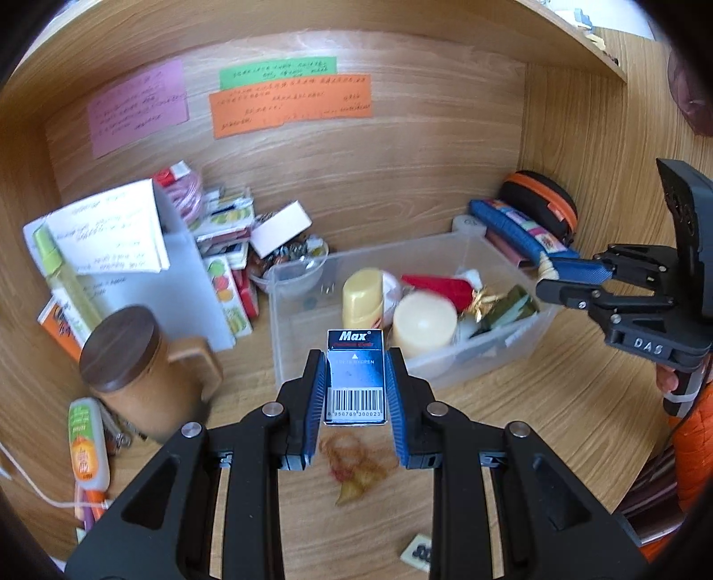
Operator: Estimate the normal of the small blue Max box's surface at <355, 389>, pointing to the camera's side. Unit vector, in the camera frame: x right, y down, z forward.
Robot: (-0.08, -0.52, -0.85)
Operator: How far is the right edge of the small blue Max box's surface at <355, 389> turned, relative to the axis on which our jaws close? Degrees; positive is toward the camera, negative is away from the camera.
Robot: 5
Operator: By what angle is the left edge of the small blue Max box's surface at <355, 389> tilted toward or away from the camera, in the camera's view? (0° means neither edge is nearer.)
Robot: 5 degrees away
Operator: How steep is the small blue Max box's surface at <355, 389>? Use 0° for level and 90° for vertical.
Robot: 19 degrees
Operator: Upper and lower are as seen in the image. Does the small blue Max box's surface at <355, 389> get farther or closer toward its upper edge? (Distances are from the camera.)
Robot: farther
